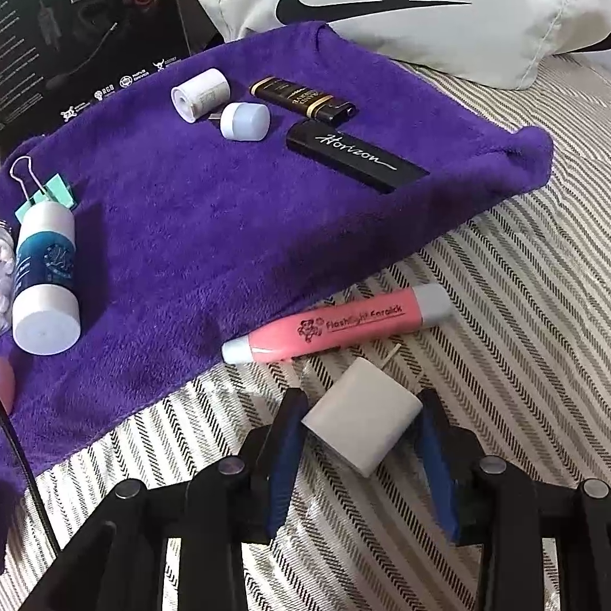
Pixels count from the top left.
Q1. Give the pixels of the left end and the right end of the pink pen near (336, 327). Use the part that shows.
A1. (222, 354) and (451, 300)

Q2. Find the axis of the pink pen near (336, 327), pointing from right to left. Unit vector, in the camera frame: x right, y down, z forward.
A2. (-0.97, 0.22, 0.00)

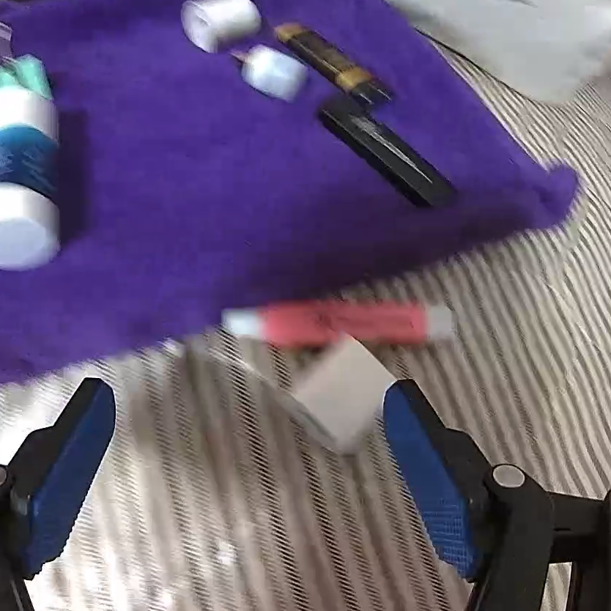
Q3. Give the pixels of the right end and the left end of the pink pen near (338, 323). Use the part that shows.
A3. (453, 322) and (222, 322)

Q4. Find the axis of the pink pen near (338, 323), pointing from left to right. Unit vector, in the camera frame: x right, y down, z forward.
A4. (0.98, 0.01, 0.19)

